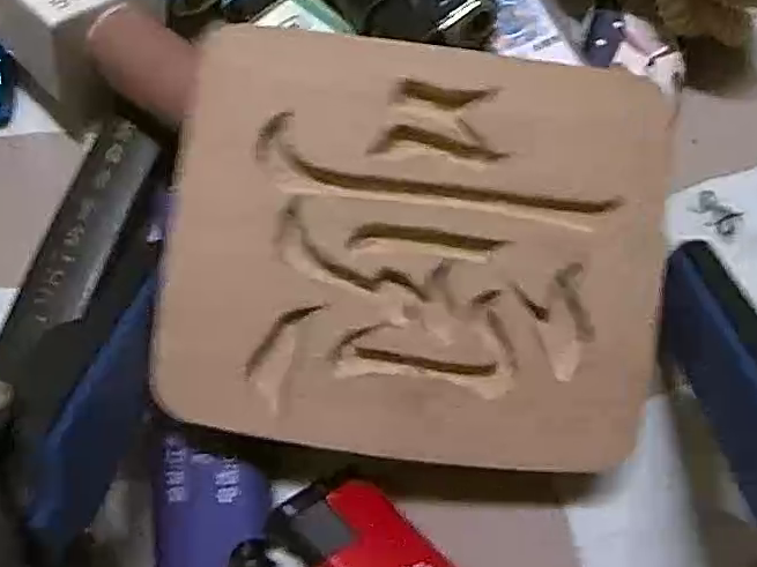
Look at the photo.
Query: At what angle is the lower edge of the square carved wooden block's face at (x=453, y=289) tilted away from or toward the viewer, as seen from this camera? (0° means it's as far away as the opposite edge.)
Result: 4 degrees away from the viewer.
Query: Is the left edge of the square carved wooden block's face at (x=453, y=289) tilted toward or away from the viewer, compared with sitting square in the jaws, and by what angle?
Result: 1 degree toward the viewer.
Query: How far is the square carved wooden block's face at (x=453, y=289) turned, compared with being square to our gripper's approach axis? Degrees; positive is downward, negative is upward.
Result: -30
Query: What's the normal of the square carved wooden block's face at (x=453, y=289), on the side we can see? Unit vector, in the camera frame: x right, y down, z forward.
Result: x=-0.02, y=0.06, z=-1.00
